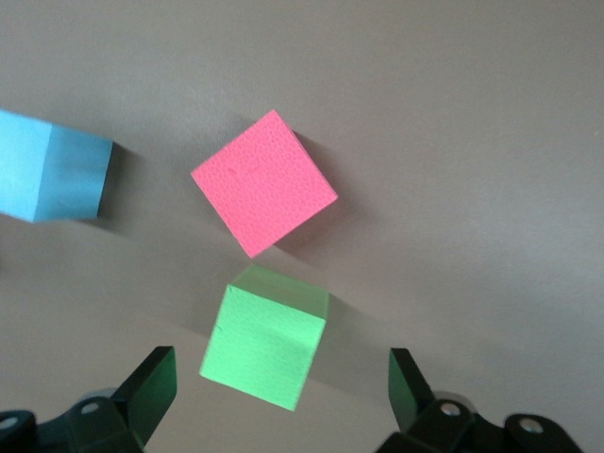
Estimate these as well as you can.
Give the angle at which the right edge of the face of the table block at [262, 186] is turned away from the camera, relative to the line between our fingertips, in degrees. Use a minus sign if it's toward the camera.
-6
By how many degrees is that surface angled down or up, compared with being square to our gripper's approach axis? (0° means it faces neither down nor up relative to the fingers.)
1° down.
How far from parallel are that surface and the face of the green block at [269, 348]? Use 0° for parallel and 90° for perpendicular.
1°.
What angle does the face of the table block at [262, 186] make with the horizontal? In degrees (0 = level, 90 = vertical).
0°.
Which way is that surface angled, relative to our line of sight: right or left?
Left.
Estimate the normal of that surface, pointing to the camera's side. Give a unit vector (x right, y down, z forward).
x=-0.11, y=0.09, z=-0.99
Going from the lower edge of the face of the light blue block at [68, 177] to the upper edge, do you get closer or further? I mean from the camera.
Closer.
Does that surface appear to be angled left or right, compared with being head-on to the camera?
Right.
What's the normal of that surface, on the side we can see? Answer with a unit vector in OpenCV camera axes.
x=0.95, y=0.28, z=-0.11
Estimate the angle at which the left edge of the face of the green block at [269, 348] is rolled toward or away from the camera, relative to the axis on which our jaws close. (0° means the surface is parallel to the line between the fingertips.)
5° away from the camera.
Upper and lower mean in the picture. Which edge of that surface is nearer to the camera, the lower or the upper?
The upper edge.
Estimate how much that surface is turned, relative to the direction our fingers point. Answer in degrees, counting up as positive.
0
